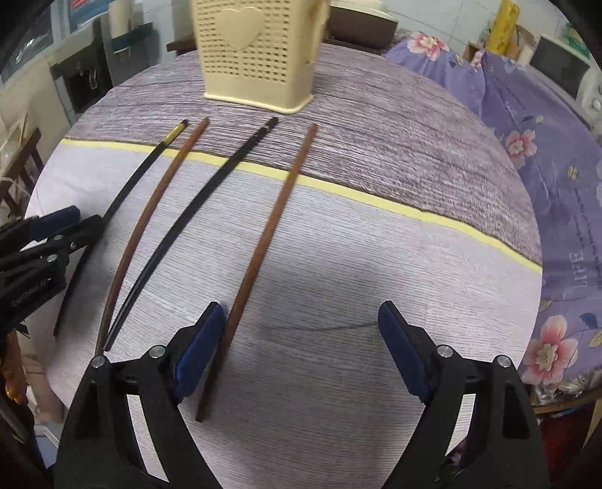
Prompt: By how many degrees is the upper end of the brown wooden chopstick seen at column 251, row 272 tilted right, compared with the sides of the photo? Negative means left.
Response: 22

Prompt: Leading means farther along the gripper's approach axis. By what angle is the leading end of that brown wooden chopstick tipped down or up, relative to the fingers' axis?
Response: 44 deg up

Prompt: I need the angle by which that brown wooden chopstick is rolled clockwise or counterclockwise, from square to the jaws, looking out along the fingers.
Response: 22 deg clockwise

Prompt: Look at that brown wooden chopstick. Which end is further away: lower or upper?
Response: Upper

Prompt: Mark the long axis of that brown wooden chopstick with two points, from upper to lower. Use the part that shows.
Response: column 316, row 124 and column 199, row 421

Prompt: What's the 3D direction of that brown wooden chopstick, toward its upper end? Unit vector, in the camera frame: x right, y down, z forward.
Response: [0.27, -0.83, 0.49]

